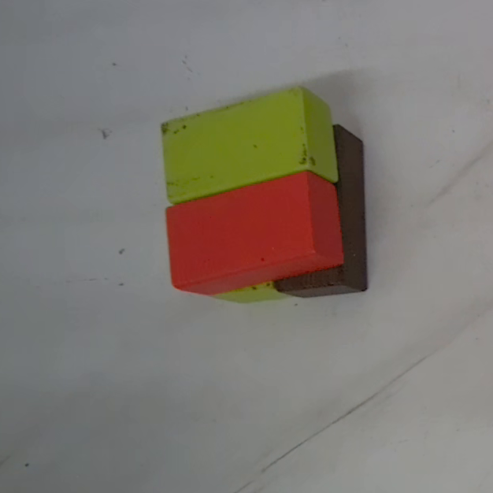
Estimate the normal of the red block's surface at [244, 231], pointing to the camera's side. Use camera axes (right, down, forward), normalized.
(-0.72, -0.20, -0.67)
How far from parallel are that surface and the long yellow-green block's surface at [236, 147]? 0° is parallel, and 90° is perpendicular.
2°.
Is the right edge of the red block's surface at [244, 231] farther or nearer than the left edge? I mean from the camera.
Nearer.
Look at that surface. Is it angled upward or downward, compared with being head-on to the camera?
Up.
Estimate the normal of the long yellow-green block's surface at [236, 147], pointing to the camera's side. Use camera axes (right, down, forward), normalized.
(-0.70, -0.22, -0.68)
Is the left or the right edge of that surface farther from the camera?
Left.
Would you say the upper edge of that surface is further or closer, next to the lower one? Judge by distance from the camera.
Further.
